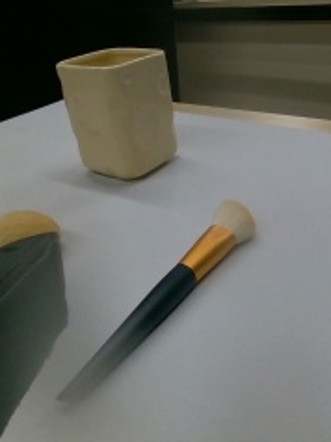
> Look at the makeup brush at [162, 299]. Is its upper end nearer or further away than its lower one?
further away
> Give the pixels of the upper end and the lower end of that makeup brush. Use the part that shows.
[247, 209] and [64, 404]
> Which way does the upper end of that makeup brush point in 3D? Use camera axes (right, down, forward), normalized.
[0.62, -0.54, 0.57]
